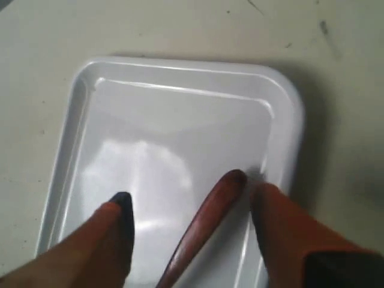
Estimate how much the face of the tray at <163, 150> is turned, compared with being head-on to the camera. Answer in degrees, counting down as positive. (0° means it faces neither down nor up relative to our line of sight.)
-2
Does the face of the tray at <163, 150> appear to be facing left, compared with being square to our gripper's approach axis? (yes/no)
yes
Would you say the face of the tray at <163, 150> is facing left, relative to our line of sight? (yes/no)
yes
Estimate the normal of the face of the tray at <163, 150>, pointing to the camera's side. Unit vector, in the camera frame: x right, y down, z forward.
x=-0.56, y=-0.05, z=-0.82
